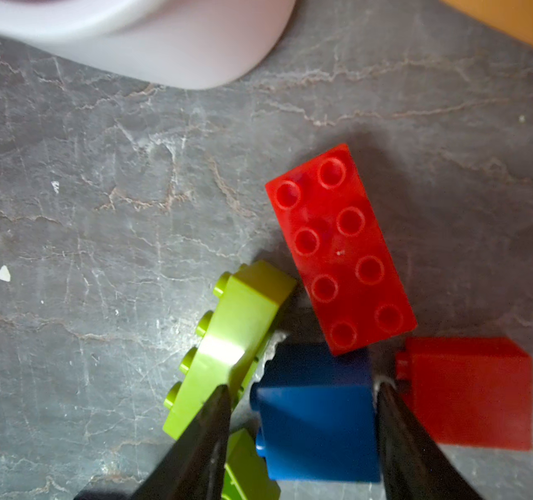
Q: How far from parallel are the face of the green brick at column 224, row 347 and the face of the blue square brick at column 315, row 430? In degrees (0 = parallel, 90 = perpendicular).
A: 2°
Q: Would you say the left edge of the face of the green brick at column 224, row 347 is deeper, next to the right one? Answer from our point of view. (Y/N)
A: Y
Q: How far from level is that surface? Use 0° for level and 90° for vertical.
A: 2°
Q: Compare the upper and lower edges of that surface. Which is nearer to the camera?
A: upper
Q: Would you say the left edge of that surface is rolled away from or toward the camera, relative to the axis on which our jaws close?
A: away
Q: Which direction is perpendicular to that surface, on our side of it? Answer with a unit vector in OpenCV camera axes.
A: (-0.29, 0.15, -0.95)
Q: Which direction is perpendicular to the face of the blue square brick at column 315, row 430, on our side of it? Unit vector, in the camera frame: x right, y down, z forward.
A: (-0.26, 0.12, -0.96)
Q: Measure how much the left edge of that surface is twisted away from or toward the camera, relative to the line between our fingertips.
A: away by 9°
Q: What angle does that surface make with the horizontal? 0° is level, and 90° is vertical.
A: 3°
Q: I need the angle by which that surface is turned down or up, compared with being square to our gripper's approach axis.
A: up by 21°
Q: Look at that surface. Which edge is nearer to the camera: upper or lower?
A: upper
